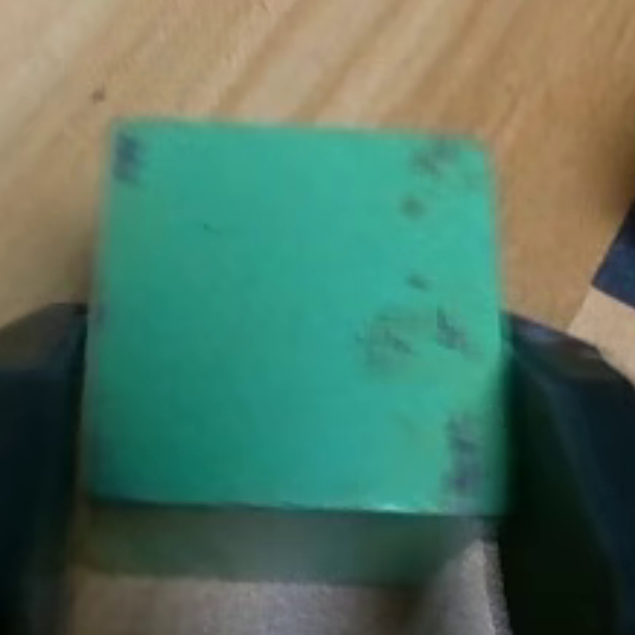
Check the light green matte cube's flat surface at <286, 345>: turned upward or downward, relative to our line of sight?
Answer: Upward.
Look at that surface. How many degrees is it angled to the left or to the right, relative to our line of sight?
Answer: 6 deg to the right.
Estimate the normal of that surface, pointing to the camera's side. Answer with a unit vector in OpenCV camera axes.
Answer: [0.13, -0.34, -0.93]
